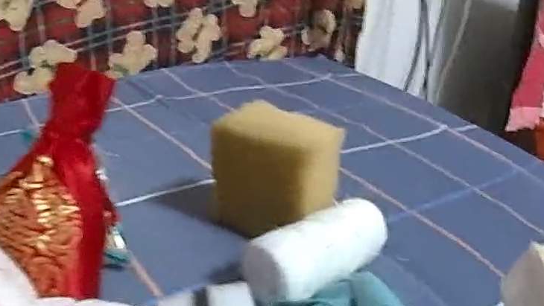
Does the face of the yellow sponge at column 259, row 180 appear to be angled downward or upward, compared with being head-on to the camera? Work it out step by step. Normal (right, down, forward): [-0.45, 0.35, -0.82]
Result: Downward.
